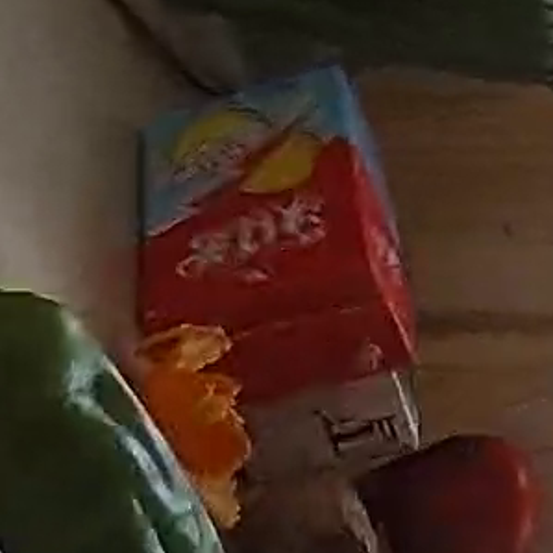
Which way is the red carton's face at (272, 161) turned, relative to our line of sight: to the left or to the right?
left
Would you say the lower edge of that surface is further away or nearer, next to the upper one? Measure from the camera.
nearer
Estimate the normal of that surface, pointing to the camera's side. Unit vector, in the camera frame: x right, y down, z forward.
[-0.35, -0.71, -0.61]
